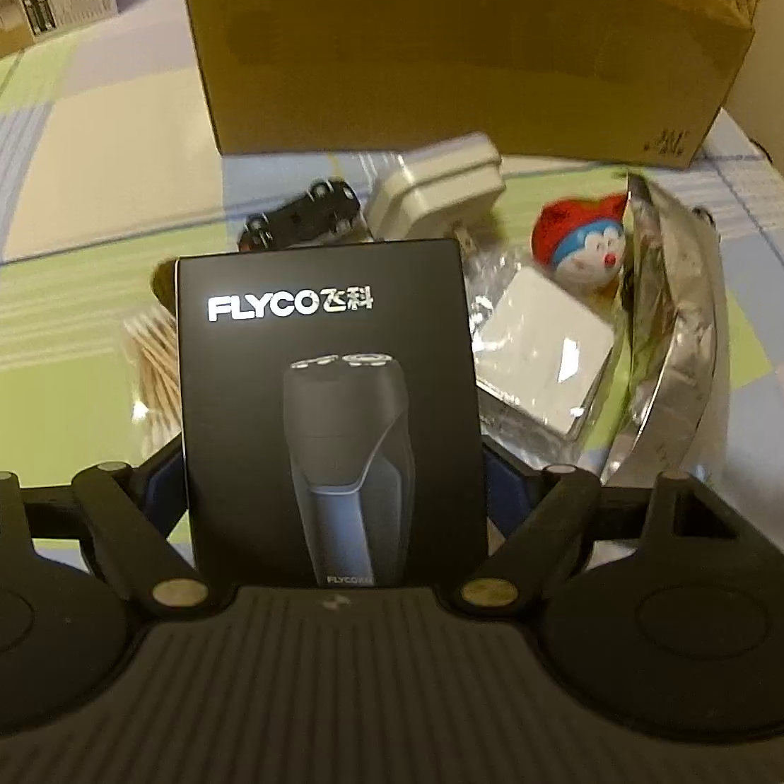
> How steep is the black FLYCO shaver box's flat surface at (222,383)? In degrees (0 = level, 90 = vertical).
20 degrees
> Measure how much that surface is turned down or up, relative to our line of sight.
up by 4 degrees
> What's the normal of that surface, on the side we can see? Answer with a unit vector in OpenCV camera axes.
(0.13, -0.05, -0.99)
